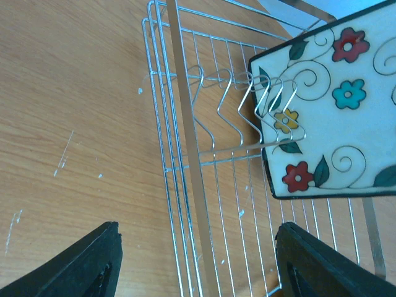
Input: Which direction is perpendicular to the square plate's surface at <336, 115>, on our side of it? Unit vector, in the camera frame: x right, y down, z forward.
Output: [-0.60, 0.05, -0.80]
